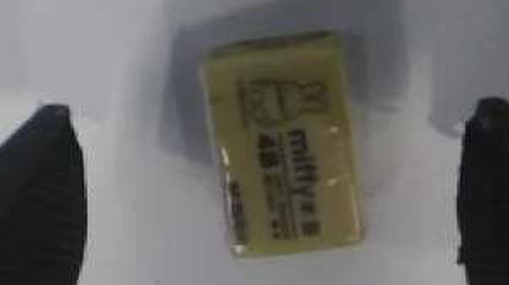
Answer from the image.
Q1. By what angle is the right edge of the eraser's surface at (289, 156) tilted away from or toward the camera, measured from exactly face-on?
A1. Toward by 2 degrees.

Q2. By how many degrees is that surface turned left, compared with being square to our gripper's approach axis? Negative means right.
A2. 4

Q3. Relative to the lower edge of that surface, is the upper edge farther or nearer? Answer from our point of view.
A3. Nearer.

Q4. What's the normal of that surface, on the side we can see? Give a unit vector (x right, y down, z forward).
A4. (-0.07, 0.39, -0.92)

